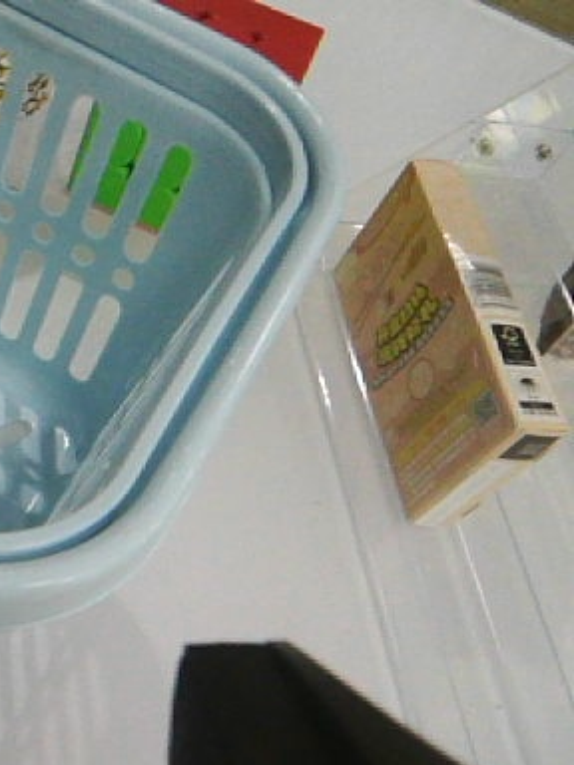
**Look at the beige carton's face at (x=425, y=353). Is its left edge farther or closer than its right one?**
farther

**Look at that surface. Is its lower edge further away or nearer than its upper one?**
nearer

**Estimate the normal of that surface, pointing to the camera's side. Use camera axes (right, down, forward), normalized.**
(-0.89, -0.08, -0.46)

